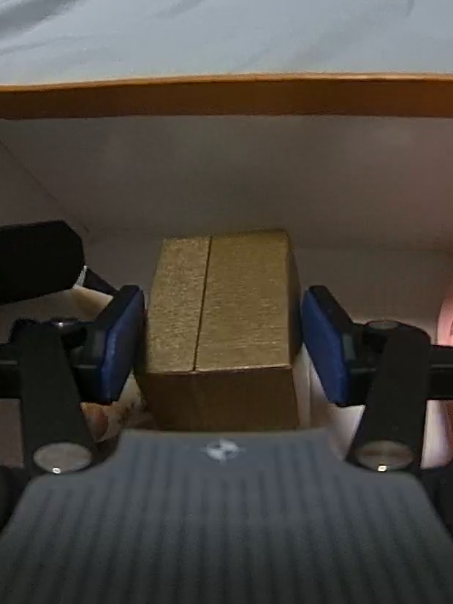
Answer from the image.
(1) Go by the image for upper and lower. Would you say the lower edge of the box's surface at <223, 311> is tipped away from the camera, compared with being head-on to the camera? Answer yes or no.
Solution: No.
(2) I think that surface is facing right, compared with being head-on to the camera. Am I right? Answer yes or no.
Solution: No.
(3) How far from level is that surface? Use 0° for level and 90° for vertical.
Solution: 22°.
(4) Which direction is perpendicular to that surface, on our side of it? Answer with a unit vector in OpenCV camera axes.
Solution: x=-0.14, y=-0.65, z=-0.74
